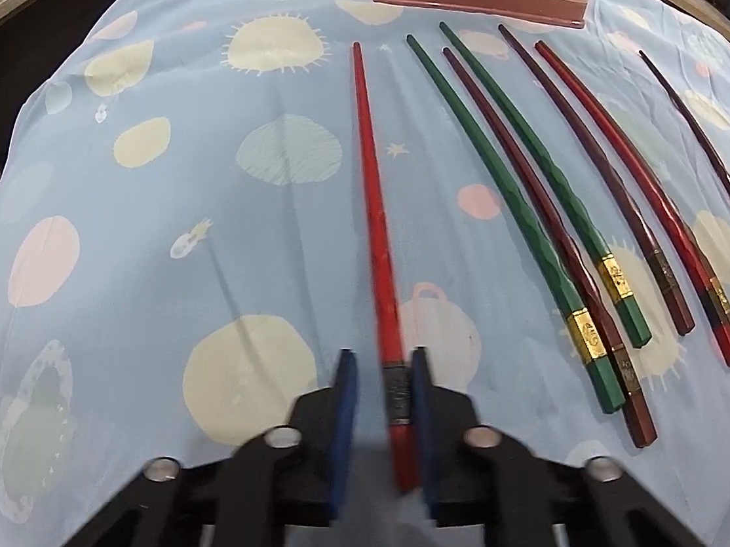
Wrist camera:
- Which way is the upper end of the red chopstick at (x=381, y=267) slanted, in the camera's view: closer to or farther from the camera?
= Farther
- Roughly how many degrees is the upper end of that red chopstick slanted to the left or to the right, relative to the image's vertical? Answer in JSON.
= {"direction": "left", "degrees": 7}
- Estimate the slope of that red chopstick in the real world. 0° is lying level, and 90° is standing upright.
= 1°
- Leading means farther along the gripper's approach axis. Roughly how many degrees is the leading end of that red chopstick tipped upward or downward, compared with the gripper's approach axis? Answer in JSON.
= {"direction": "up", "degrees": 43}
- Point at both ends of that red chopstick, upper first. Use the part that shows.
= (x=356, y=42) and (x=408, y=492)
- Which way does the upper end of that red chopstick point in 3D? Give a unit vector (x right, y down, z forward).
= x=-0.08, y=-0.87, z=0.49
